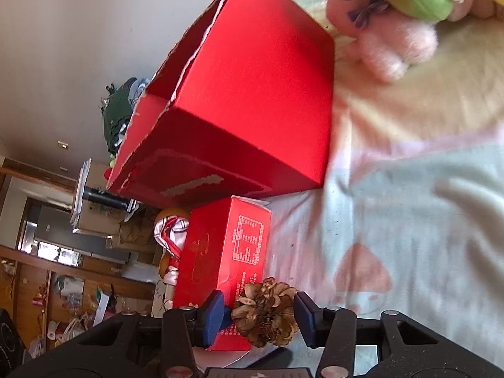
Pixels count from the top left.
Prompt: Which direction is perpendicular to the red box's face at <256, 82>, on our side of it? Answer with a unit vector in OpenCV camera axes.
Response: x=0.61, y=-0.13, z=-0.78

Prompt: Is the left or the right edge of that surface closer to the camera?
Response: Left

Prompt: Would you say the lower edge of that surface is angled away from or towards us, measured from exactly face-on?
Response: Towards

